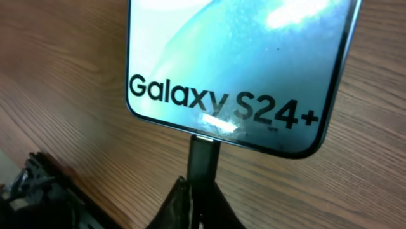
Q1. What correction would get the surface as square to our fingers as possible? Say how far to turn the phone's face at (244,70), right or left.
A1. turn it 18° right

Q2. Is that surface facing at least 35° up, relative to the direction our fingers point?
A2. no

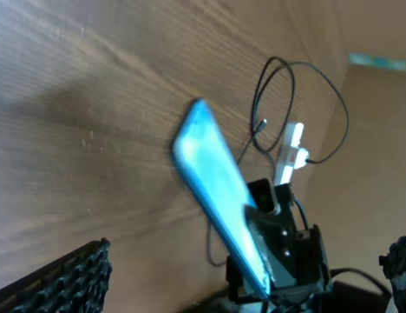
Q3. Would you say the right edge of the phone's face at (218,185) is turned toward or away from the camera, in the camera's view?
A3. away from the camera

